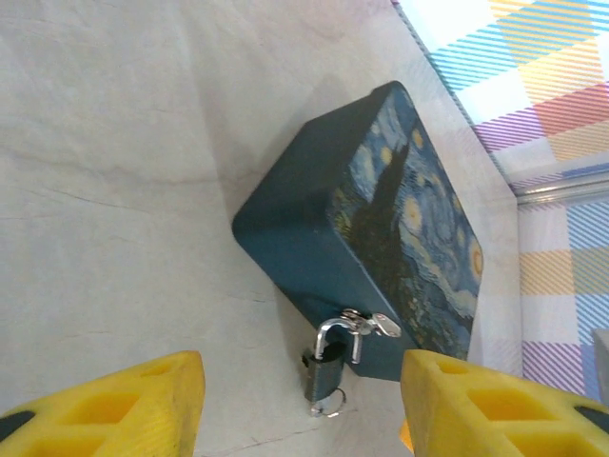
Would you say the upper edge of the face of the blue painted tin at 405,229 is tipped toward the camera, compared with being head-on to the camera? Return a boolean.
False
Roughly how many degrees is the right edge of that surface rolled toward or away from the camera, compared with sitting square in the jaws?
Away from the camera by 47°
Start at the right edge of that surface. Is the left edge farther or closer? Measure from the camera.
Closer
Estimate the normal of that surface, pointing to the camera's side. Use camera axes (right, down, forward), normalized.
x=0.74, y=-0.12, z=-0.66
